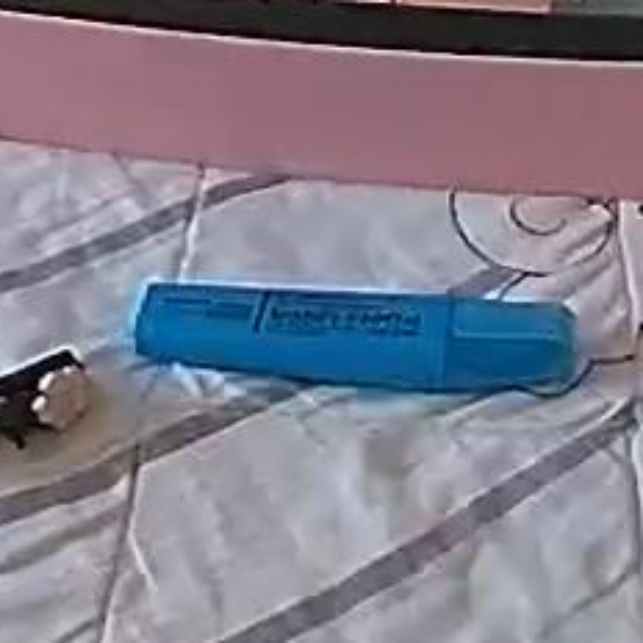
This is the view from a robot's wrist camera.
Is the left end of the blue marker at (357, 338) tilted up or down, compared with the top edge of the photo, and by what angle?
5° up.
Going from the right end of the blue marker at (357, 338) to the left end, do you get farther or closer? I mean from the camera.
Farther.
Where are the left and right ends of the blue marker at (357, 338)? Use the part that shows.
(133, 314) and (581, 351)
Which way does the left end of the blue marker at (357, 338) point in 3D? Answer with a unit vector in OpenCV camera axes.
x=-0.97, y=-0.09, z=0.21
